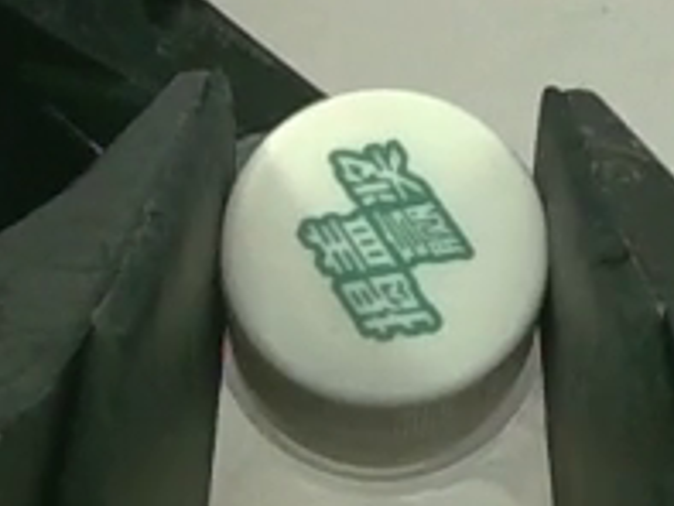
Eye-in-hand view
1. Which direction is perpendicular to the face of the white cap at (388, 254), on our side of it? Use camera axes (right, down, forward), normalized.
x=-0.06, y=-0.33, z=-0.94
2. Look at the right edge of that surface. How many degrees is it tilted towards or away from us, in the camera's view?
2° towards us.
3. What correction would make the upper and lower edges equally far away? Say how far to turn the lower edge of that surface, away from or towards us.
Turn it 19° away from us.
